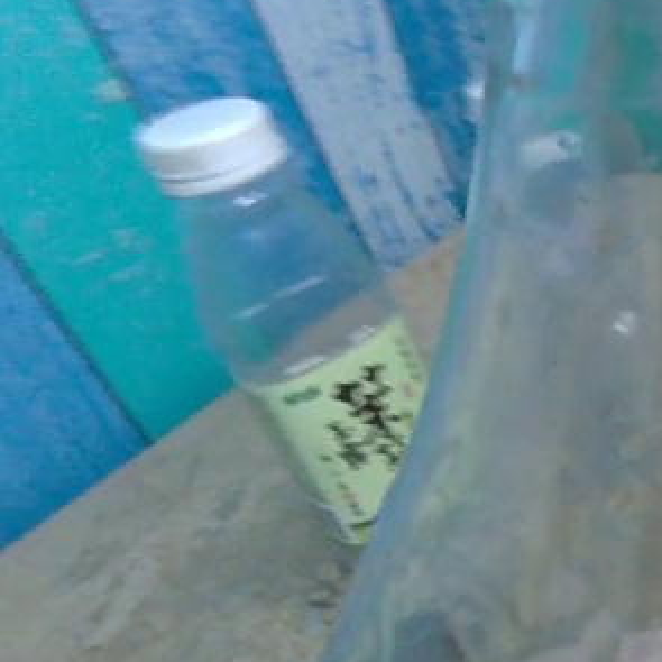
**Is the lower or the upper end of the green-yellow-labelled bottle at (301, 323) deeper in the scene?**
the lower end

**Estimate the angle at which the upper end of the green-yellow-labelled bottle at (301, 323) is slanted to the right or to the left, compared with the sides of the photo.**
25° to the left

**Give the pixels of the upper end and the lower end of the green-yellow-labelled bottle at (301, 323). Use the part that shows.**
(200, 102) and (394, 527)

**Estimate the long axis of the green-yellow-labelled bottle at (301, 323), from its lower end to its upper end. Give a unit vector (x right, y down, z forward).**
x=-0.36, y=-0.89, z=-0.28

